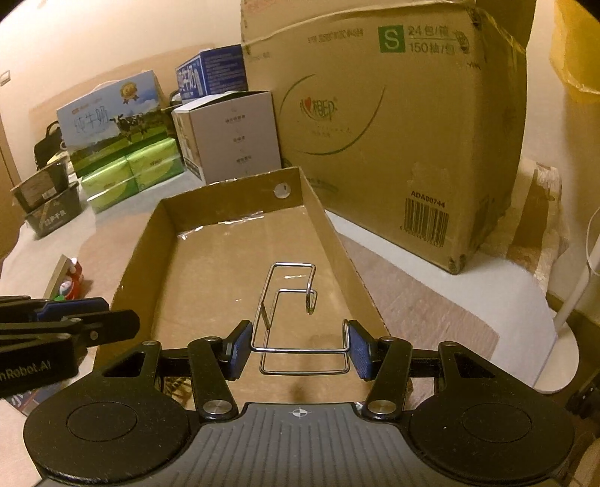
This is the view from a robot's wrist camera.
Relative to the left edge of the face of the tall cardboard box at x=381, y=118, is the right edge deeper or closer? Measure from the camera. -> closer
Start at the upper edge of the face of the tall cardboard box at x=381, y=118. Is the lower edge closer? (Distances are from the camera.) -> nope
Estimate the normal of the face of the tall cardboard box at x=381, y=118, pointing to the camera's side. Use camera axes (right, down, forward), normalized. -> x=-0.78, y=0.44, z=-0.45
